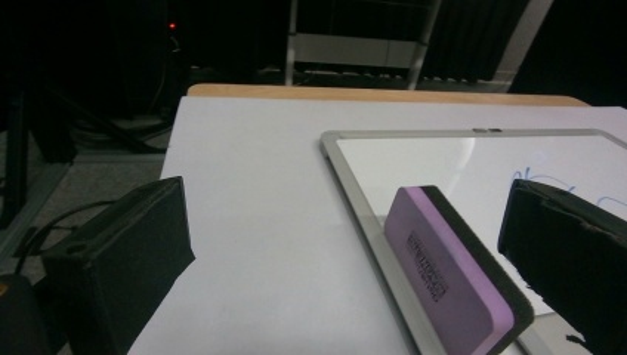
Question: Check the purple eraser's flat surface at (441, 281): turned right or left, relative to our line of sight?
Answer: left

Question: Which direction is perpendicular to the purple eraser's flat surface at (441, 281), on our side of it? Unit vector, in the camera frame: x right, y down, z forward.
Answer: [-0.95, -0.01, -0.31]

